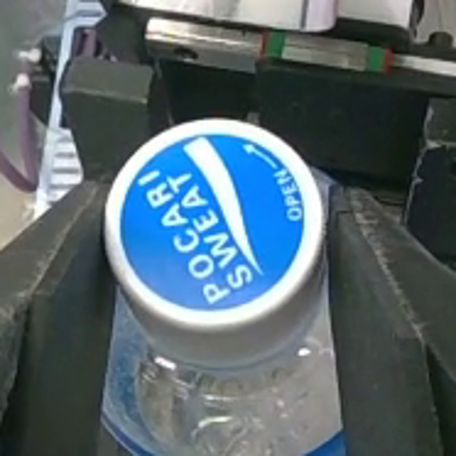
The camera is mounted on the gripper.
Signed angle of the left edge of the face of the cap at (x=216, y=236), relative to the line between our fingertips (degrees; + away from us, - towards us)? 4
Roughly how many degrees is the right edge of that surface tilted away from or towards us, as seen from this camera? 5° towards us
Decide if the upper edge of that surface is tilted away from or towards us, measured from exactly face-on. Away from us
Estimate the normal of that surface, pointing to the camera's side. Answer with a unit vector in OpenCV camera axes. x=-0.08, y=-0.27, z=-0.96
